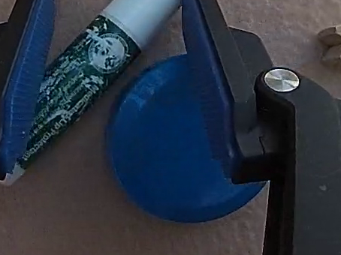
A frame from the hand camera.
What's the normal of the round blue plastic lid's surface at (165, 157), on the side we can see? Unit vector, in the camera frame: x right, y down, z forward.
[0.16, 0.14, -0.98]
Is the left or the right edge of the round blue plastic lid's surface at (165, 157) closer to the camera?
Left.
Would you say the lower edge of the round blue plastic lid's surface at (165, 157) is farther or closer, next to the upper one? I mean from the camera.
Farther.
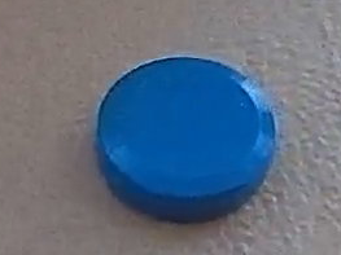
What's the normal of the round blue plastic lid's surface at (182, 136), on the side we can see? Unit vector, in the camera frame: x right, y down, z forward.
[0.07, -0.58, -0.81]
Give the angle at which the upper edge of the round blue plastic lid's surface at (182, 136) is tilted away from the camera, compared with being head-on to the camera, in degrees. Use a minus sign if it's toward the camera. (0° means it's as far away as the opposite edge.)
35
